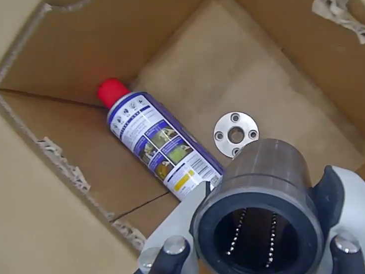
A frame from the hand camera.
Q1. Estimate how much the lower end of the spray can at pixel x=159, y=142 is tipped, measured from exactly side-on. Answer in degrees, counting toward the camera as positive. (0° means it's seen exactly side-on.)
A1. 21

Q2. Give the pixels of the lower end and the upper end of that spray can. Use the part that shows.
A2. x=206, y=193 and x=104, y=81

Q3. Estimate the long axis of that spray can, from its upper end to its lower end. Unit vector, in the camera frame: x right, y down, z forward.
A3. [0.63, 0.71, -0.30]

